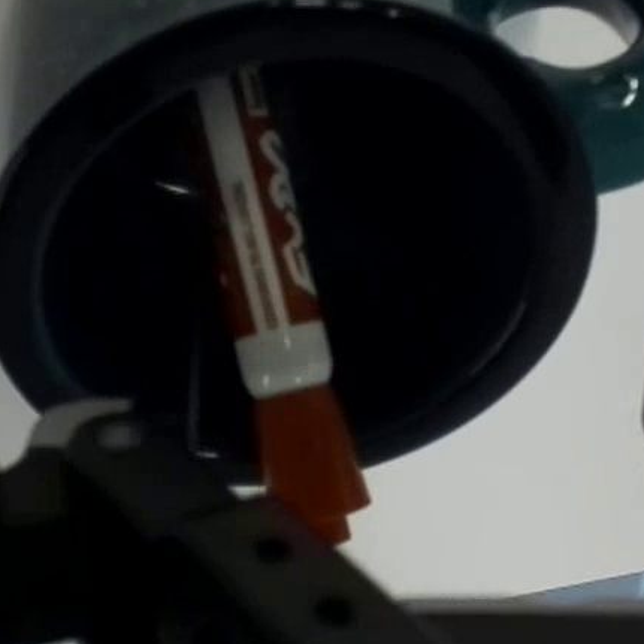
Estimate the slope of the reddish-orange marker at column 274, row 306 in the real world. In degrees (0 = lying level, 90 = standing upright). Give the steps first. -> Ends: lower column 324, row 548; upper column 225, row 72
Axis, upper to lower (right, down, forward): x=0.20, y=0.98, z=0.00
Up: x=0.18, y=0.68, z=-0.71
Result: 45 degrees
